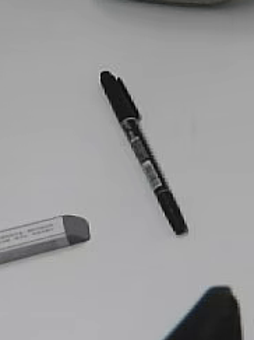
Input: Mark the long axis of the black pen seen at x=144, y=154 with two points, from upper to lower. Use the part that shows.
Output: x=106, y=70 and x=180, y=234
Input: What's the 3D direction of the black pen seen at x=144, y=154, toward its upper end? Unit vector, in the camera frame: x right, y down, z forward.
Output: (-0.28, -0.71, 0.65)
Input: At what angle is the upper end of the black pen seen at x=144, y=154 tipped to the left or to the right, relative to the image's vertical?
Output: Left by 24°
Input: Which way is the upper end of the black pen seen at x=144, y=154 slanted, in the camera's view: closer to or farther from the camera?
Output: Farther
